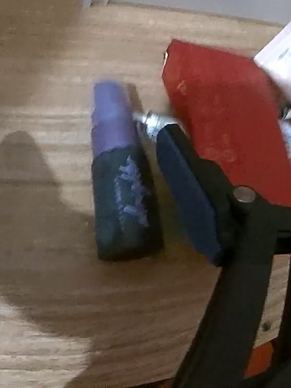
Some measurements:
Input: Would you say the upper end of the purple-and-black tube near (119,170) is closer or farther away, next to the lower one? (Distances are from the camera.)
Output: farther away
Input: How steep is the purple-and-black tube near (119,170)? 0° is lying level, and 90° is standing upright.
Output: 8°
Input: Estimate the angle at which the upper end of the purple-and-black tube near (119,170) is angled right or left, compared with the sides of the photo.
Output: left by 7°
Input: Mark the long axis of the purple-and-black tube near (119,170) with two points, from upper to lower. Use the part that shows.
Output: (107,79) and (129,260)
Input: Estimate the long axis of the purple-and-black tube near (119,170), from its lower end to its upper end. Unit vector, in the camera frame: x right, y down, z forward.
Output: x=-0.16, y=-0.90, z=0.41
